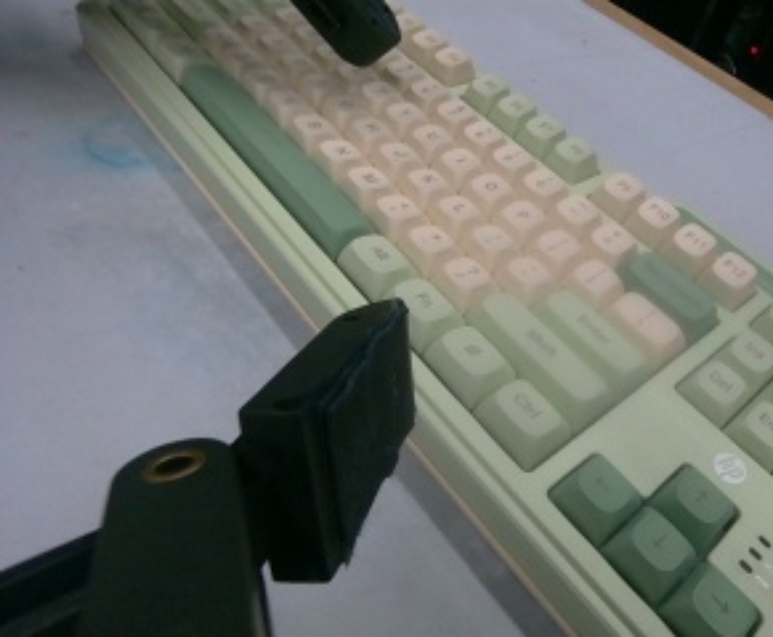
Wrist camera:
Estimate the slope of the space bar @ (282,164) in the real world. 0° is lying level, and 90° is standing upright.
1 deg
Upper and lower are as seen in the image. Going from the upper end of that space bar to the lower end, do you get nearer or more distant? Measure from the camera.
Nearer
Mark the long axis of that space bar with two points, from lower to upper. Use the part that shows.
(357,245) and (193,69)
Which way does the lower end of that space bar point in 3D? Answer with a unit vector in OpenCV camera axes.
x=0.54, y=0.63, z=-0.56
